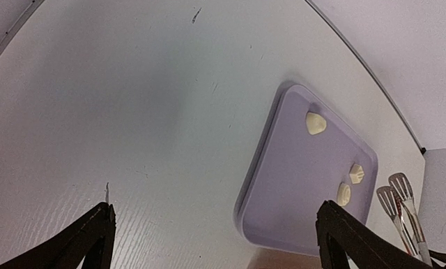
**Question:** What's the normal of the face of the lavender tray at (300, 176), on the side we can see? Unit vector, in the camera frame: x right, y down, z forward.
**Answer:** (0.49, -0.05, -0.87)

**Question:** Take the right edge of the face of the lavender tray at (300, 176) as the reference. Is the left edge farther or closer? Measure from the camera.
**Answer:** Closer

